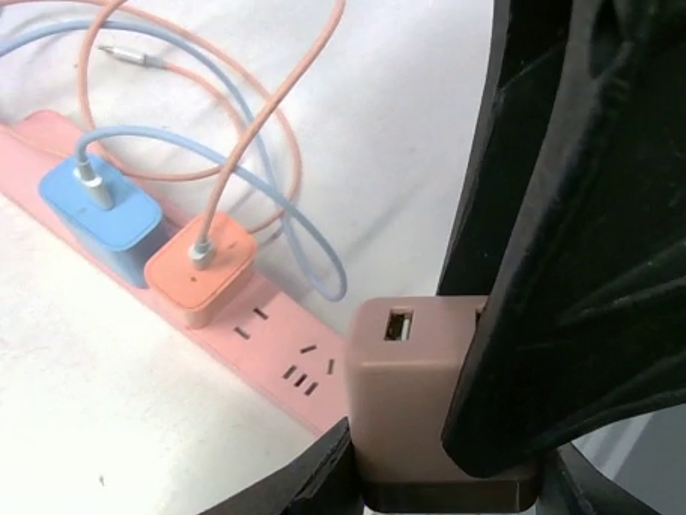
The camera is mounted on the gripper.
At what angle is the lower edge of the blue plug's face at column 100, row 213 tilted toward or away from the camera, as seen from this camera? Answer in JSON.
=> {"direction": "toward", "degrees": 25}
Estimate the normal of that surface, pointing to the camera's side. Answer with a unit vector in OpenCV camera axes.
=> x=0.10, y=-0.36, z=-0.93
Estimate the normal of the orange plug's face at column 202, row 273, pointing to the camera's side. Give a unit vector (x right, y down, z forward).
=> x=0.22, y=-0.26, z=-0.94
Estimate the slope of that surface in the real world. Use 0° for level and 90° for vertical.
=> 9 degrees
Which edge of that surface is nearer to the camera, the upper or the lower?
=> the lower edge
